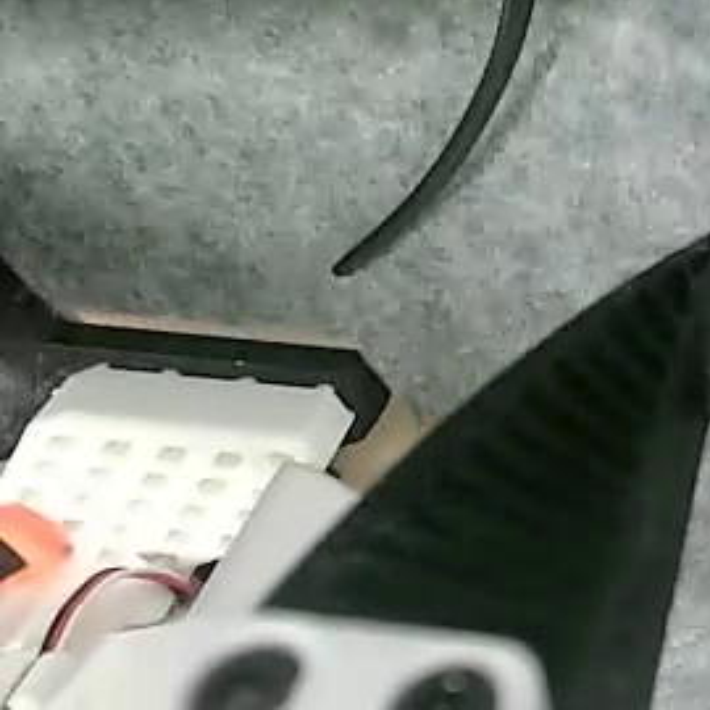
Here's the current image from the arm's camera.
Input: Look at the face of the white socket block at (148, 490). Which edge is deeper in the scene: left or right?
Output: The left edge.
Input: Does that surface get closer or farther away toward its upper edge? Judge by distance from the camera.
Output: Closer.
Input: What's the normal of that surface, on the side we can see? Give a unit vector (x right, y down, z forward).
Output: x=-0.37, y=0.61, z=-0.70
